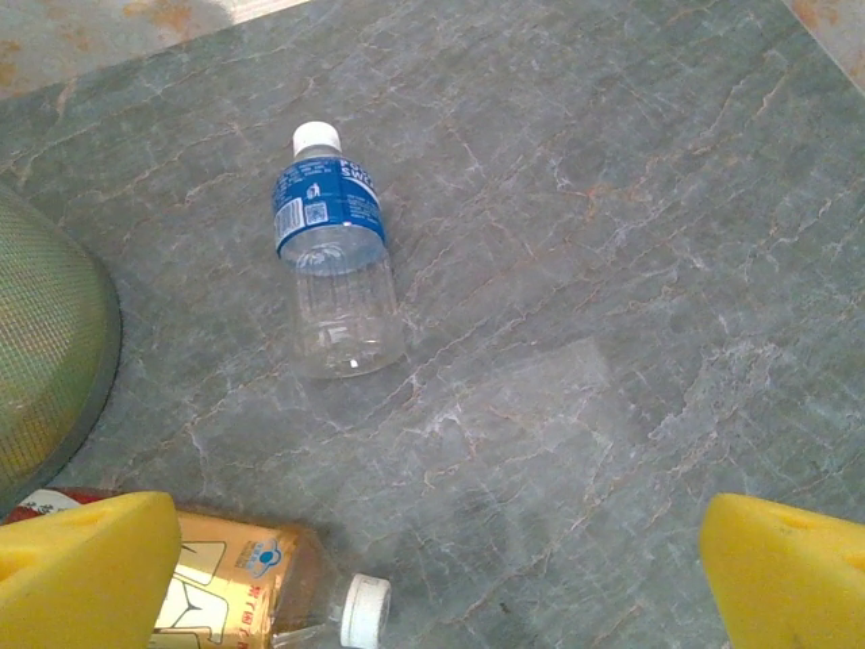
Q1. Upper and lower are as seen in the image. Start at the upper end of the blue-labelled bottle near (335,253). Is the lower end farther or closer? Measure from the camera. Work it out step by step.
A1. Ends: lower (359,375); upper (309,122)
Axis, upper to lower (right, down, forward): (0.23, 0.93, -0.29)
Result: Closer

